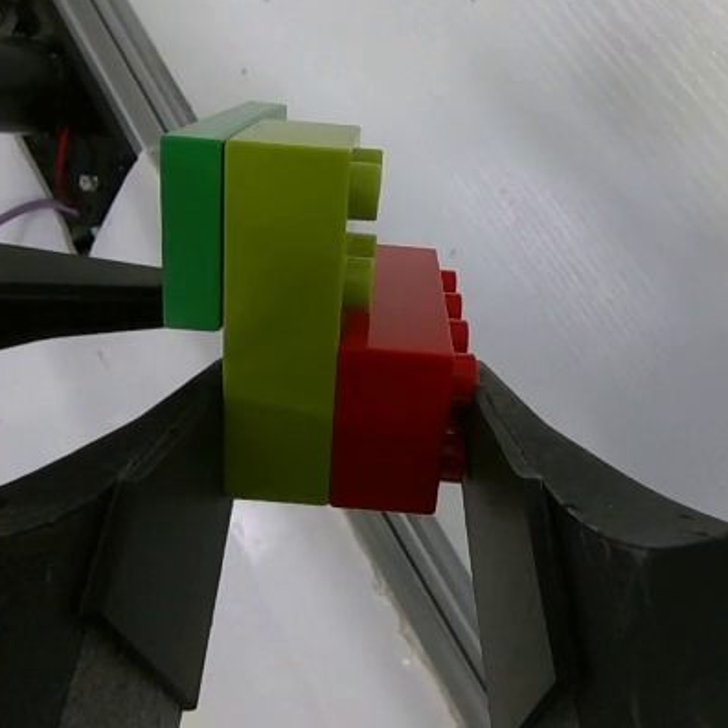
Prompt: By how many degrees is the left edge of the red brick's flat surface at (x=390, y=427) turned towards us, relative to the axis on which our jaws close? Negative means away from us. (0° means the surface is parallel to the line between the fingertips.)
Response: 0

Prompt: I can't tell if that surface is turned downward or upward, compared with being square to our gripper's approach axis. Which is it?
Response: Upward

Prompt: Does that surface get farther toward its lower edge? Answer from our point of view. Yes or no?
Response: Yes

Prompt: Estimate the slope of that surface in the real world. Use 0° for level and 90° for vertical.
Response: 41 deg

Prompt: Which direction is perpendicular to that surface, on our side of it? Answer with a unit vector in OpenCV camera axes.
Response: (-0.03, 0.40, -0.92)

